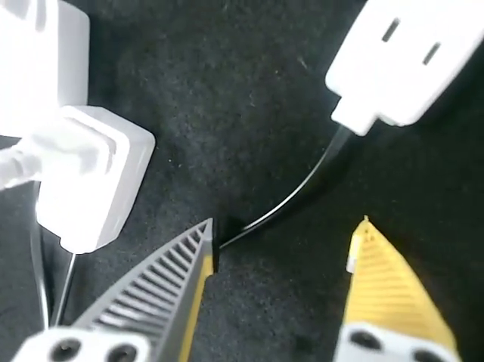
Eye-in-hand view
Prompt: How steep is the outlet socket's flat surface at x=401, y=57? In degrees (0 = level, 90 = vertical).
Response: 6 degrees

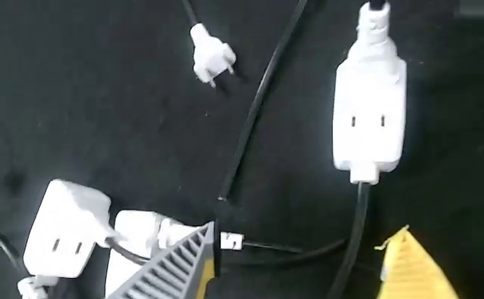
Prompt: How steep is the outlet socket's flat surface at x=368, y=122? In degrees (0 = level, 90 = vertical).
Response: 14 degrees

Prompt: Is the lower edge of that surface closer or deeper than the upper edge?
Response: closer

